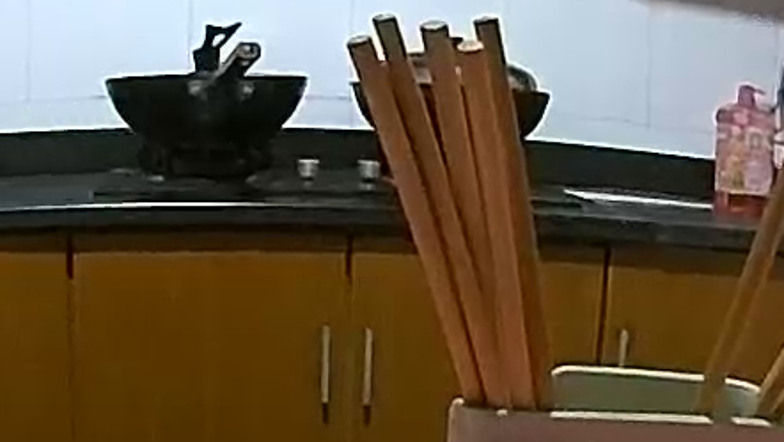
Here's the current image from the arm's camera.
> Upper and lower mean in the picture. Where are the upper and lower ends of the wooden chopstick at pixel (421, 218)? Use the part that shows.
(360, 37) and (476, 402)
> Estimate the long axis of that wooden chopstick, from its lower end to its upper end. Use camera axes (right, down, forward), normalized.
x=-0.28, y=-0.88, z=-0.38
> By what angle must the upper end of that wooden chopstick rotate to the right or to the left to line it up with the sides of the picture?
turn it 18° right
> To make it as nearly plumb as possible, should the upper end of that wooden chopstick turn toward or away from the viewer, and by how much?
turn it 20° away from the viewer
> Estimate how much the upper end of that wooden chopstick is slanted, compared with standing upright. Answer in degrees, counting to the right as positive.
-20
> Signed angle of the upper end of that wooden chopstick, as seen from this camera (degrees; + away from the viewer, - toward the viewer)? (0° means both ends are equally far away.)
-23
